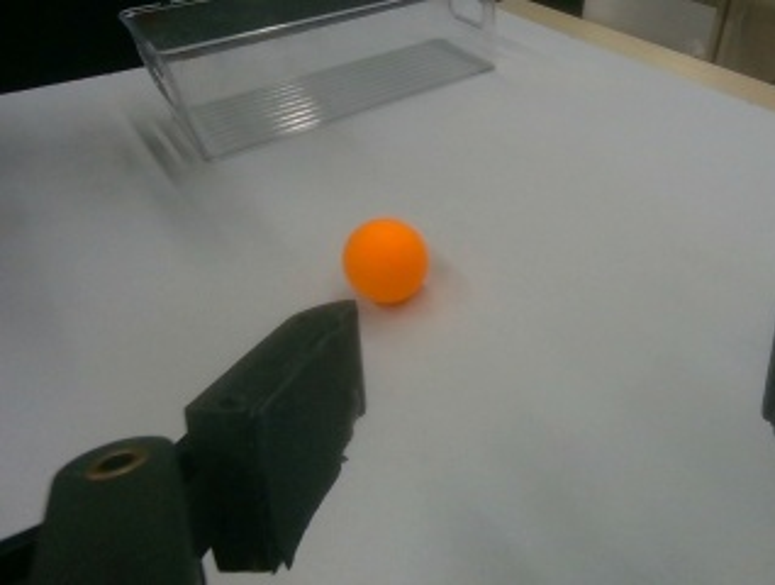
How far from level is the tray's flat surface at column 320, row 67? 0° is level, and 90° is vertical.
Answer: 88 degrees.
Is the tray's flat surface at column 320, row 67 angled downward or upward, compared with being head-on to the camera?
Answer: Down.
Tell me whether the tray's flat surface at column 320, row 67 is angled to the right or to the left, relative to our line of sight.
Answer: Right.
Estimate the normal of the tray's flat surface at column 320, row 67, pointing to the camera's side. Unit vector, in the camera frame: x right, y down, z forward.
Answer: (0.49, 0.58, -0.66)
